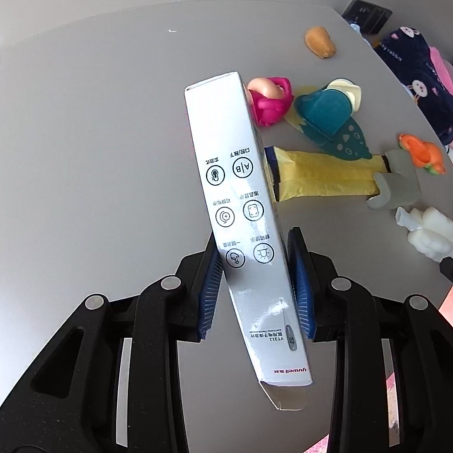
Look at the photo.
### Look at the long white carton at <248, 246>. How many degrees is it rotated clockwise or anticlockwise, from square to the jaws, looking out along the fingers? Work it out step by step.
Ends: upper <211, 76>; lower <292, 411>
Axis, lower to upper (right, down, forward): (-0.22, -0.97, -0.10)
Fingers: (0.10, -0.44, 0.89)
Result: anticlockwise by 14 degrees

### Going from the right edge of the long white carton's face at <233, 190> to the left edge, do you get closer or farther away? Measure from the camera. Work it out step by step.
Normal (right, down, forward): (-0.24, 0.19, -0.95)
Result: farther away

